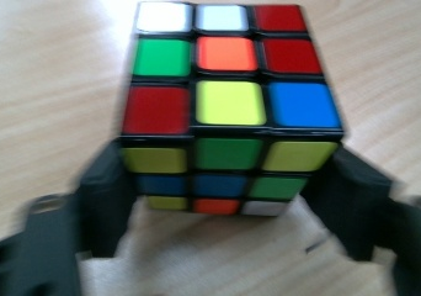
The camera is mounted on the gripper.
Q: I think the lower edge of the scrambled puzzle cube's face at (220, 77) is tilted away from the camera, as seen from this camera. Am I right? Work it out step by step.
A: Normal (right, down, forward): [0.03, -0.49, -0.87]
Result: No.
